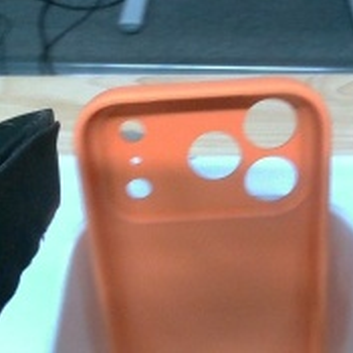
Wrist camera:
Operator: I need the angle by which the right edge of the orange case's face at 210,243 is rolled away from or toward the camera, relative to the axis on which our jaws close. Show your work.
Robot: Normal (right, down, forward): [-0.02, 0.44, -0.90]
Line between the fingertips: [1.00, 0.01, -0.04]
Result: 1° away from the camera
